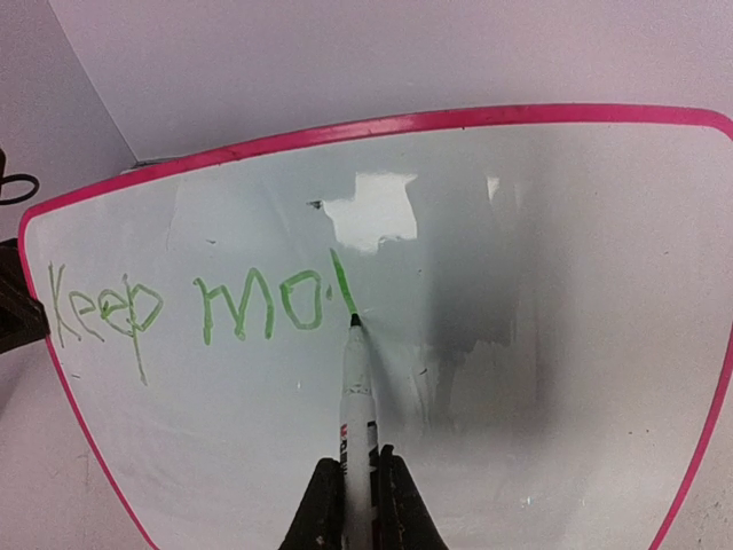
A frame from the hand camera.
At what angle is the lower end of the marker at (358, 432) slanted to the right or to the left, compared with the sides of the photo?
2 degrees right
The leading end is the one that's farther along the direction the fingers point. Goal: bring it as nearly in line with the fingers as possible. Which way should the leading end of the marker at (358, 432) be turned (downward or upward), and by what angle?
turn it 5 degrees up
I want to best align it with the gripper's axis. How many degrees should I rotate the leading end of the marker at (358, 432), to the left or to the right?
turn it 1 degree right
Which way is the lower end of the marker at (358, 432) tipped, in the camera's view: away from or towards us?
towards
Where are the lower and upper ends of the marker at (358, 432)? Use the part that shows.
(362, 549) and (354, 314)
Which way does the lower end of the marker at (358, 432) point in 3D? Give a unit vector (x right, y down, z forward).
(0.04, 0.37, -0.93)
